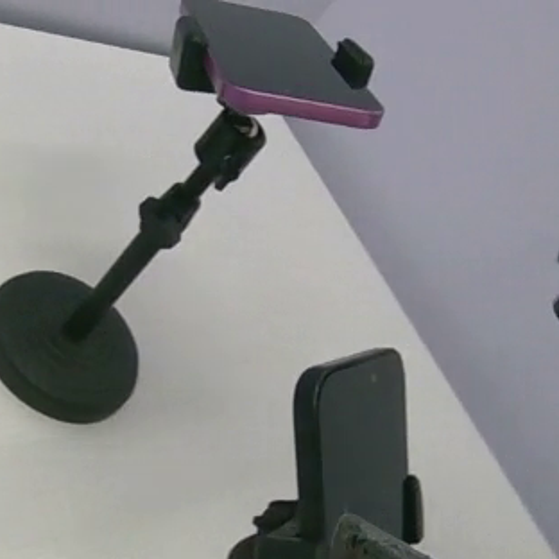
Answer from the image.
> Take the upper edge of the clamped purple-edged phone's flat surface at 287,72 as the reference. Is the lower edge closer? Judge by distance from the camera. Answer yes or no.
yes
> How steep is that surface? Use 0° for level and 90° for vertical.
25 degrees
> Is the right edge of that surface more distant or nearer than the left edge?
more distant
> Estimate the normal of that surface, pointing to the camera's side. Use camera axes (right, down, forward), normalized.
x=0.30, y=-0.83, z=-0.47
